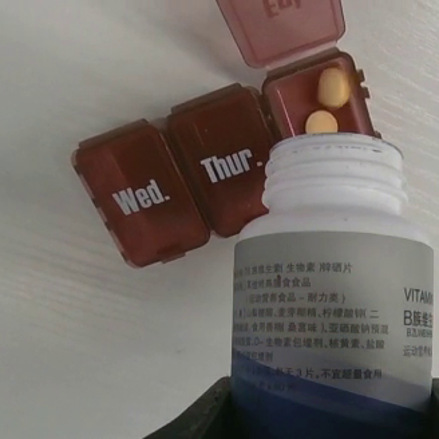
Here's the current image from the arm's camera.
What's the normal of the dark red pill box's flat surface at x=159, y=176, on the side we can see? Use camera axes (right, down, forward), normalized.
x=-0.12, y=0.27, z=-0.95
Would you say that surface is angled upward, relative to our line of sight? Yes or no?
no
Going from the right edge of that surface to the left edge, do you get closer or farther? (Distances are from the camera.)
farther
